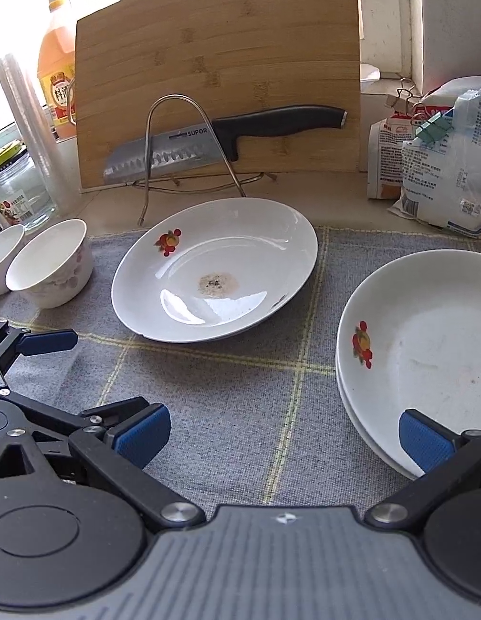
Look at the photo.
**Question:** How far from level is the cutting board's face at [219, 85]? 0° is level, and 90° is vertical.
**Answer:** 67 degrees

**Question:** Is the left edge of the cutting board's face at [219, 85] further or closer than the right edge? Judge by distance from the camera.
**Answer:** further

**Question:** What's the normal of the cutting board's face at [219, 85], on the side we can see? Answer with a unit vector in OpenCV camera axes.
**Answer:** x=-0.35, y=0.43, z=-0.83

